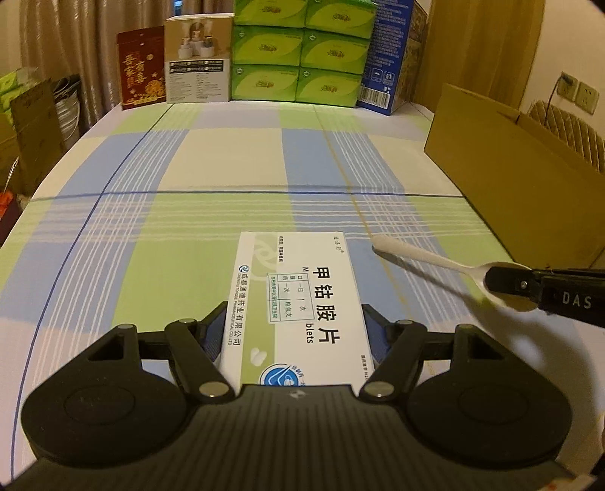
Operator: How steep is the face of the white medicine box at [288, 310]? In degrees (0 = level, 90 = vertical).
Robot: 8 degrees
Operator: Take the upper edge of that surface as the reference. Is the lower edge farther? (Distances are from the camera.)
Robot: no
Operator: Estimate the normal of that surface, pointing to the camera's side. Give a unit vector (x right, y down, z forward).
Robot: x=0.02, y=-0.77, z=-0.64
